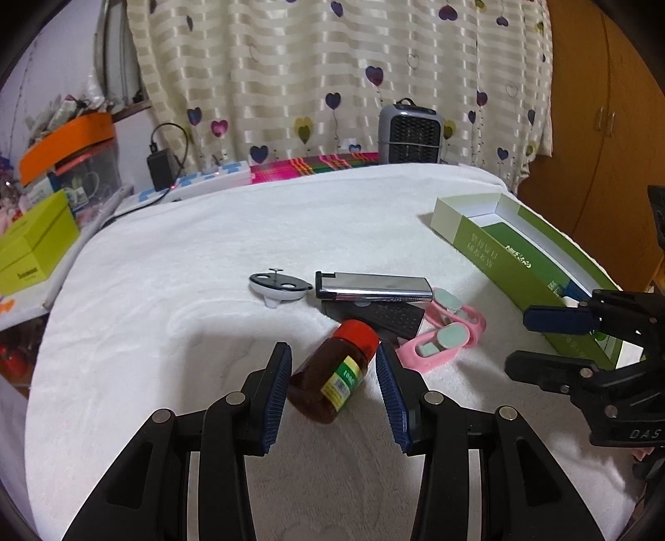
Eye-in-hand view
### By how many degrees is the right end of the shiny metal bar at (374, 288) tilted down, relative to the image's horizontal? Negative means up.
2

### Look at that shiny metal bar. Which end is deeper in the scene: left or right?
Right.

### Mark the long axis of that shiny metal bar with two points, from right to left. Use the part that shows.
(433, 291) and (314, 286)

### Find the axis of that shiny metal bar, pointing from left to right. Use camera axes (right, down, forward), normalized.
[0.99, 0.05, 0.10]

